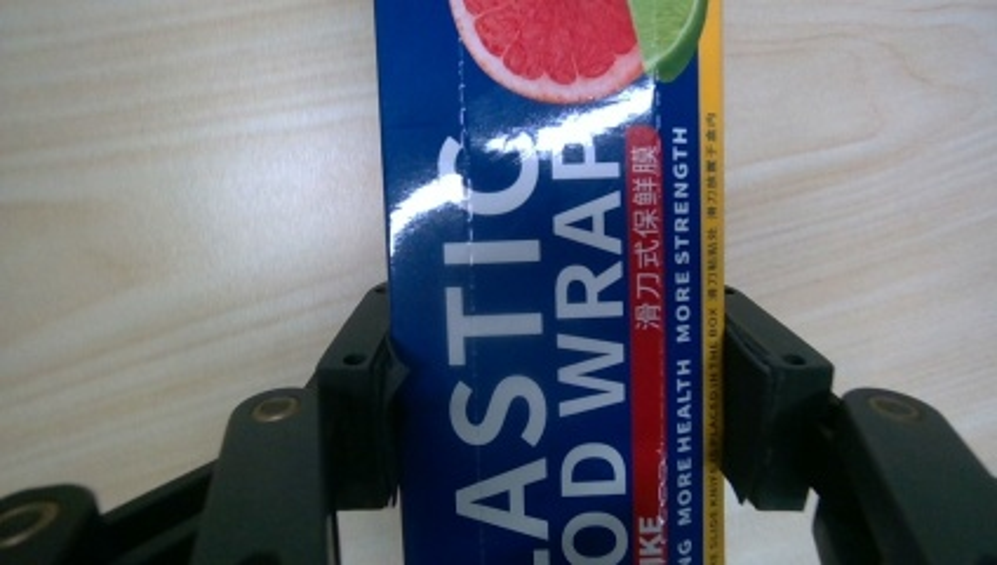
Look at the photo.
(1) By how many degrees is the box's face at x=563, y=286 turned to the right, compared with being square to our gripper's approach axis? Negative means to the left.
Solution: 1
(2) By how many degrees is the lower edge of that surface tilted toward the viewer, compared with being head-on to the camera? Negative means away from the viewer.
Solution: -3
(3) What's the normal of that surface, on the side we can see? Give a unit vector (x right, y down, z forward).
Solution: (0.01, 0.04, -1.00)
